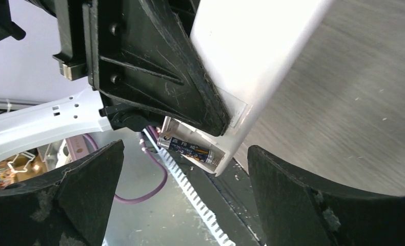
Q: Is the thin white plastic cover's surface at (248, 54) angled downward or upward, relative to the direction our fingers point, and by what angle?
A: 19° up
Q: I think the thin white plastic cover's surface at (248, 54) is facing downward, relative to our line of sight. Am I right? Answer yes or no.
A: Yes
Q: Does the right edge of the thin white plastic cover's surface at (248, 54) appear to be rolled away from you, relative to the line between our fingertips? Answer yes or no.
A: No
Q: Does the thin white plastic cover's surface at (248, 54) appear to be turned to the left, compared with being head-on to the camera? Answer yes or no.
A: Yes
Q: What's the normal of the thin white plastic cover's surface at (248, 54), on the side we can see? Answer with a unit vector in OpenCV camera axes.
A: (-0.44, 0.45, -0.78)
